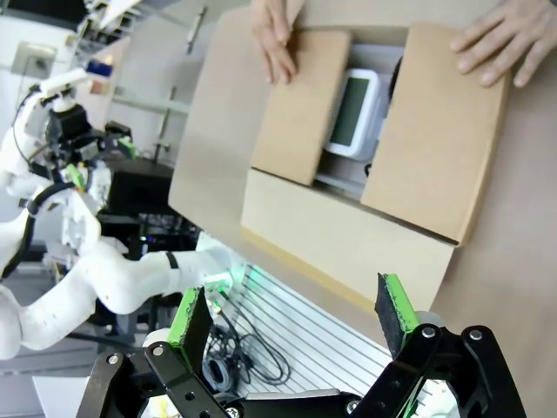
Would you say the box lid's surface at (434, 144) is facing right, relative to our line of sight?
No.
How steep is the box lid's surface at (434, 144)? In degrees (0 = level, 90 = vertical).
1°.
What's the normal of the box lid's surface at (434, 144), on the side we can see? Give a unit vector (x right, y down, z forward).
(-0.65, -0.05, -0.76)
